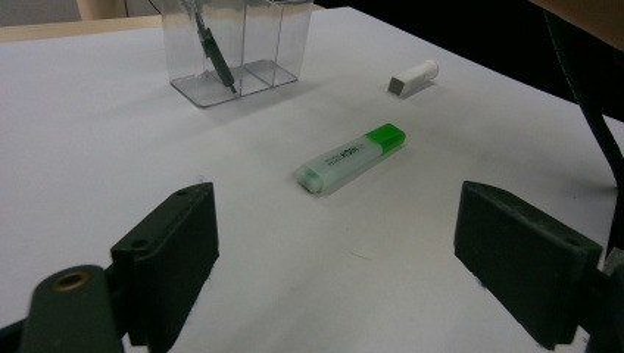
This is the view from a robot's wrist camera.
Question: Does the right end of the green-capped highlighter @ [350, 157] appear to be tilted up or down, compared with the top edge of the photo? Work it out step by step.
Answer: Ends: right [402, 129]; left [300, 184]
Result: Up

